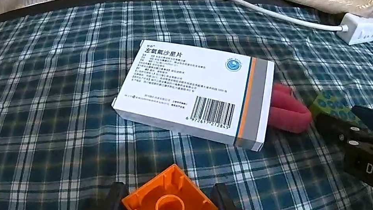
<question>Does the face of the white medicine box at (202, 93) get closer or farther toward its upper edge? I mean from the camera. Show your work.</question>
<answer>Normal (right, down, forward): x=-0.09, y=-0.47, z=-0.88
Result: farther</answer>
